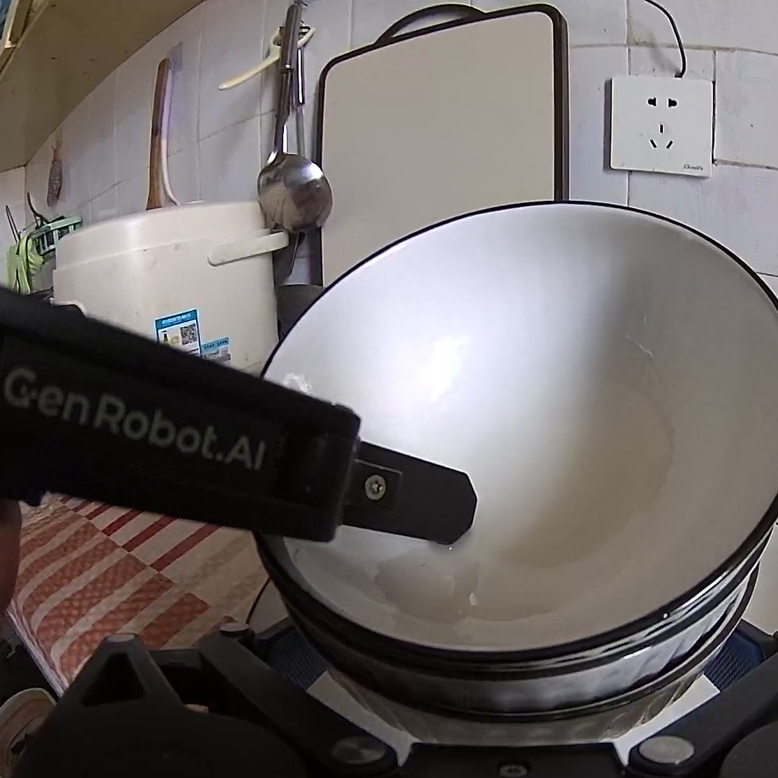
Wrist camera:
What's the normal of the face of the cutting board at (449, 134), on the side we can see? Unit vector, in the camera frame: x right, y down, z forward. (-0.60, 0.31, -0.74)
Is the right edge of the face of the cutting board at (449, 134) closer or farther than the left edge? closer
